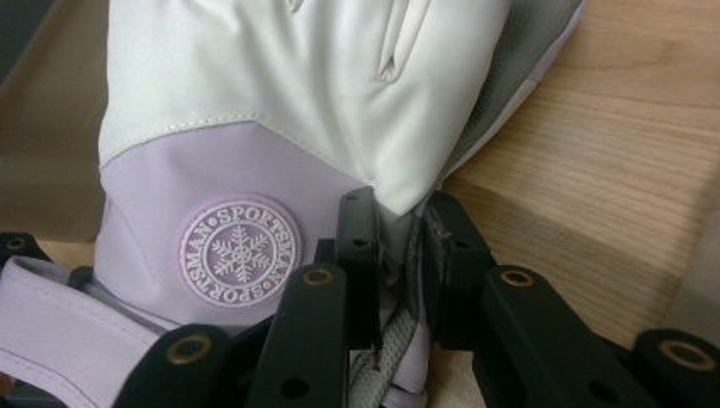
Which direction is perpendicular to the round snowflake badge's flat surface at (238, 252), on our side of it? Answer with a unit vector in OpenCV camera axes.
(0.18, 0.13, -0.98)
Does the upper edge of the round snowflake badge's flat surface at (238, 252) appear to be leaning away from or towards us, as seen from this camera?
towards us
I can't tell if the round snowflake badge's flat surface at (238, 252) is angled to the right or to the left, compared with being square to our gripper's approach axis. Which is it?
to the right
